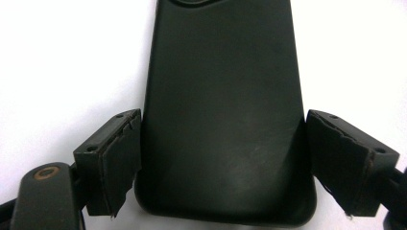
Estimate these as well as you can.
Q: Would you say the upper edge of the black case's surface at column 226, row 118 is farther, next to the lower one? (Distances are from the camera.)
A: yes
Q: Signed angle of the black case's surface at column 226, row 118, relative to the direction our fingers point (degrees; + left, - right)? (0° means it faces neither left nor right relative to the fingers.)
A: -2
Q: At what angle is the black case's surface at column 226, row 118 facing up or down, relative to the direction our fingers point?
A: up by 35°
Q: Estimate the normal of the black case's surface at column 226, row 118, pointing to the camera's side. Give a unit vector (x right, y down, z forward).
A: [0.03, -0.29, -0.96]
